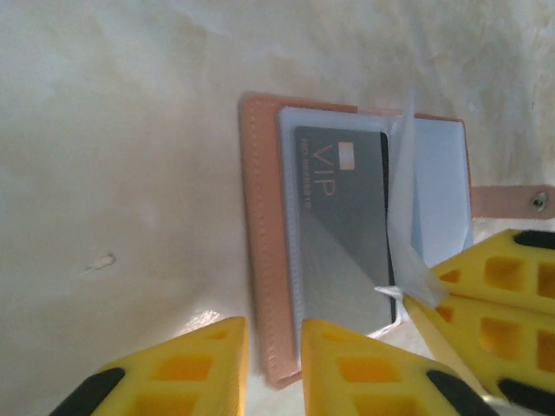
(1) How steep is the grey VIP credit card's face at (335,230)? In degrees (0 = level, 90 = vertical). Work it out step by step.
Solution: Normal (right, down, forward): x=0.55, y=0.07, z=-0.83
Up: x=0.61, y=0.04, z=-0.79
Result: 4°
